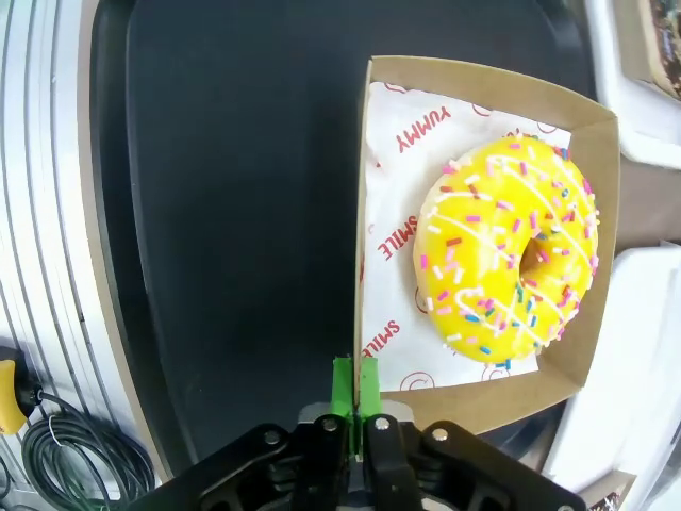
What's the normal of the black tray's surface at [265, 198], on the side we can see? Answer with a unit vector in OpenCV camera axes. (0.21, 0.22, -0.95)
